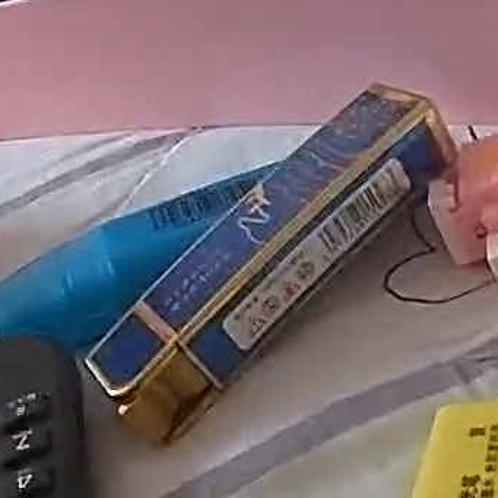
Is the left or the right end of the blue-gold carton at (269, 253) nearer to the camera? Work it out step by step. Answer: Ends: right (434, 105); left (115, 412)
Axis, left to right (right, down, forward): (0.72, -0.67, 0.15)
Result: Left
